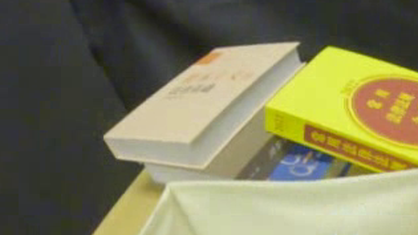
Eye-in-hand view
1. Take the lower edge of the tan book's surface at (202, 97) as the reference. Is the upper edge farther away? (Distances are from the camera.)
yes
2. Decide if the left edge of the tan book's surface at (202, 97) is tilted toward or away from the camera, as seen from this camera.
away
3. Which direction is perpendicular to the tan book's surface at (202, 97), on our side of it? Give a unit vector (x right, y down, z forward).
x=-0.34, y=-0.83, z=-0.45
